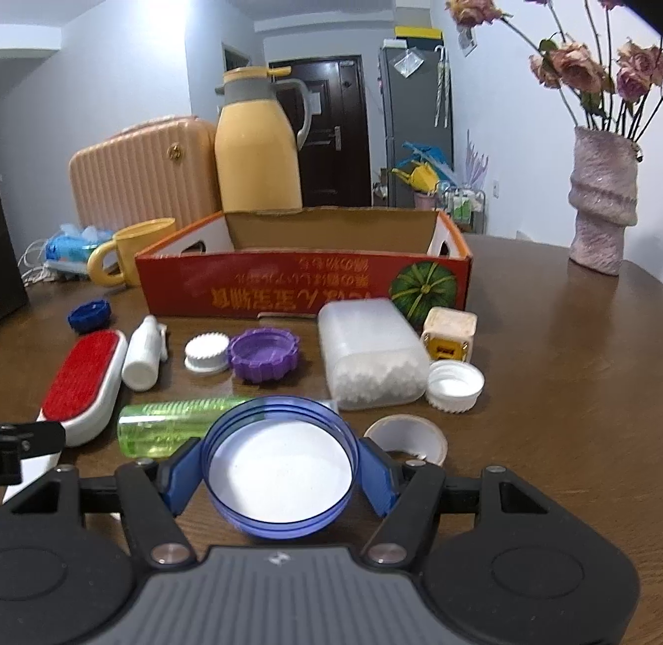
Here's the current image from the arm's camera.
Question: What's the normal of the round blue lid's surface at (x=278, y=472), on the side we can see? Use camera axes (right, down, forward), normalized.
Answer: x=0.03, y=-0.81, z=-0.58

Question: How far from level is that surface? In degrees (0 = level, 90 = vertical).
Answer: 9°

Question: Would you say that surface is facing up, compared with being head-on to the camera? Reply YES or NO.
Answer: YES

